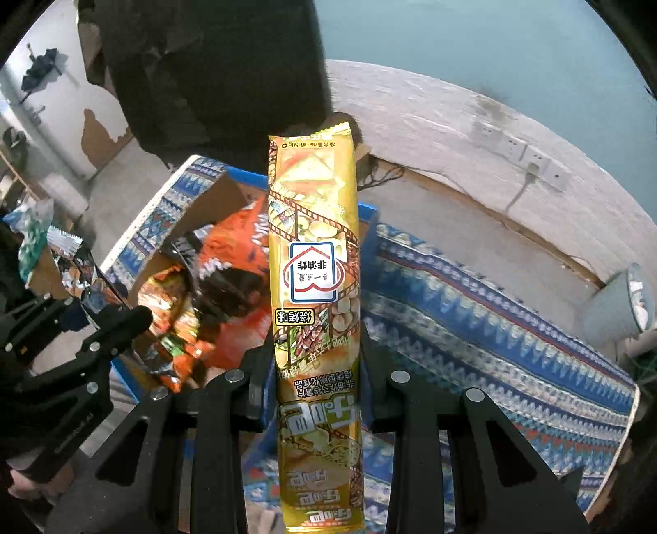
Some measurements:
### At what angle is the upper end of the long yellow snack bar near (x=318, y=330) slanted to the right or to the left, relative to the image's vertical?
to the left by 2°

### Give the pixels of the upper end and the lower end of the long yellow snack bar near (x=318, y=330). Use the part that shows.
(x=311, y=123) and (x=326, y=532)

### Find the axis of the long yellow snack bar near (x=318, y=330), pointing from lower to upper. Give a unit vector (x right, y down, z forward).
x=-0.04, y=-0.98, z=0.18

